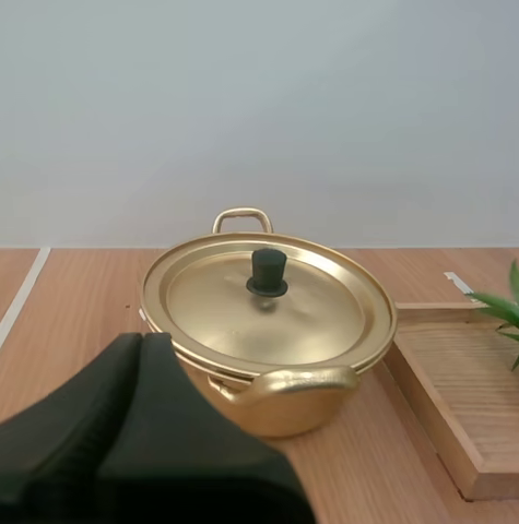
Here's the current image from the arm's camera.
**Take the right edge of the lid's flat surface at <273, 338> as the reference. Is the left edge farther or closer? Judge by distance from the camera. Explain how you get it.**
Normal (right, down, forward): (0.10, -0.86, -0.50)
Result: Closer

